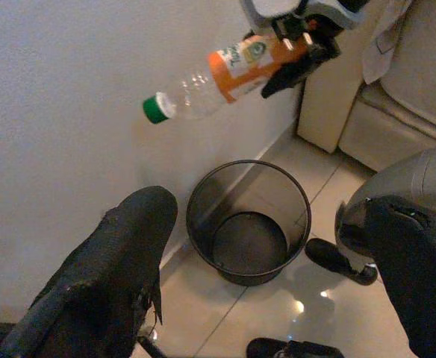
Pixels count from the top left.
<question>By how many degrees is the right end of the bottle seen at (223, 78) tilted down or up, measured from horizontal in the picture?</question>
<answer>up by 29 degrees</answer>
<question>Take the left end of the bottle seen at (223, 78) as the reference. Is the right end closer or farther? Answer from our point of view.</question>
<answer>closer</answer>
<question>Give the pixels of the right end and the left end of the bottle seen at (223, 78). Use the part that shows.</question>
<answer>(302, 35) and (149, 120)</answer>
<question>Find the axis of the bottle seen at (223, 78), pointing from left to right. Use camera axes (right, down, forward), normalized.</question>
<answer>[0.79, -0.29, -0.55]</answer>
